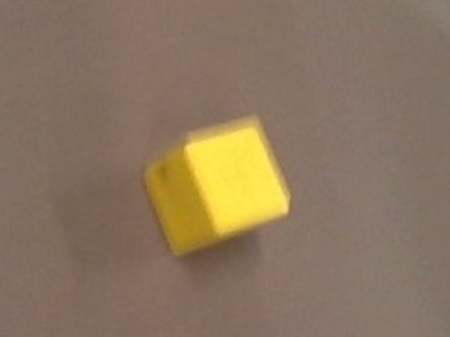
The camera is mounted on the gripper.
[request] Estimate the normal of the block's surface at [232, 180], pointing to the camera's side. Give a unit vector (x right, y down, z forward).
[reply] (0.50, -0.31, -0.81)
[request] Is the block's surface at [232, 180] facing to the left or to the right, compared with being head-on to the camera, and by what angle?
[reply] To the right by 32°.
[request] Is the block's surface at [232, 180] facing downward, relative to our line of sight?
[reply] No.
